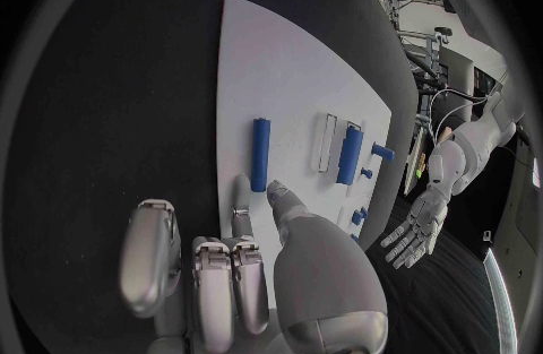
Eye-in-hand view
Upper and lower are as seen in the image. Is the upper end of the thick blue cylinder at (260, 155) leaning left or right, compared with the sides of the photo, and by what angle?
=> 3° right
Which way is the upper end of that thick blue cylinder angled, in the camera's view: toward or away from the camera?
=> toward the camera
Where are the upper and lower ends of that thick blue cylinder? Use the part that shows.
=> (262, 118) and (258, 192)
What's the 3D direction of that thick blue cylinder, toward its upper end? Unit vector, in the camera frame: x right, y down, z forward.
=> (0.10, -0.95, -0.29)
